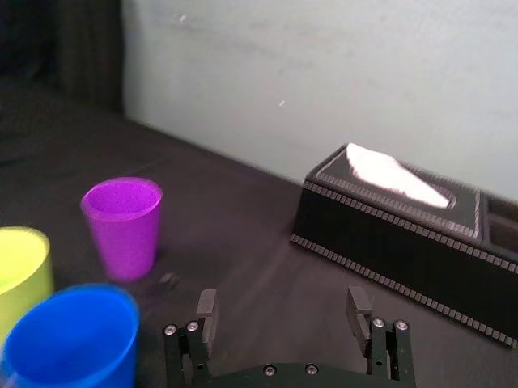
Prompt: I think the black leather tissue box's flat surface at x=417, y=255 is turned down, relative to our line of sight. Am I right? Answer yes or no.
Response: yes

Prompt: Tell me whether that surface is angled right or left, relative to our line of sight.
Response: left

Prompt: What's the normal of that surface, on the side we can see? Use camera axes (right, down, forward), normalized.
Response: [-0.53, 0.40, -0.74]

